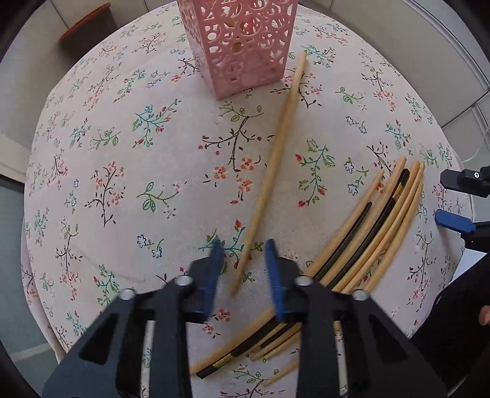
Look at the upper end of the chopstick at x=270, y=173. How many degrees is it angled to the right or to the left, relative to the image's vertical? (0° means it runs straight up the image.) to the right by 17 degrees
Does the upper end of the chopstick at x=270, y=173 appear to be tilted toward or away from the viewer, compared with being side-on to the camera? away from the viewer
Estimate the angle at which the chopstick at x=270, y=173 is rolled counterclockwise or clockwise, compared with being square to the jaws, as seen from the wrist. clockwise by 20 degrees
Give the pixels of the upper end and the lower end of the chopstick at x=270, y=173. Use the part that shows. x=304, y=51 and x=231, y=294
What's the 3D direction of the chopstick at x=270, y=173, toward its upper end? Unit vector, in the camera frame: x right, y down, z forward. (0.31, -0.93, 0.18)
